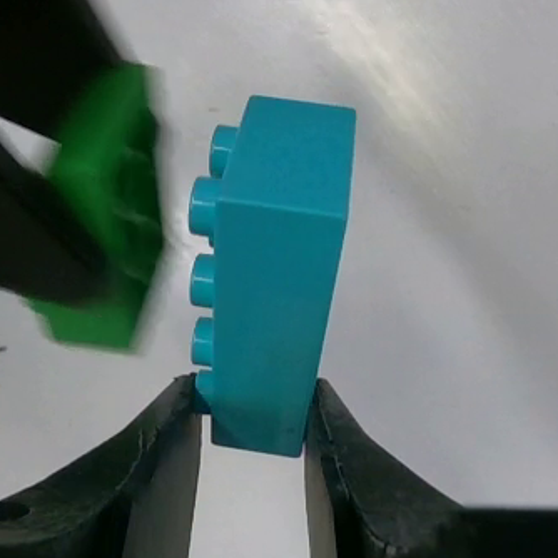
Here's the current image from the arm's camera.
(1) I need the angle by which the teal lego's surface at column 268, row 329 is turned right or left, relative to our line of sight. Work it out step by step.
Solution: Normal (right, down, forward): (-0.10, 0.67, -0.73)
Result: Left by 9 deg
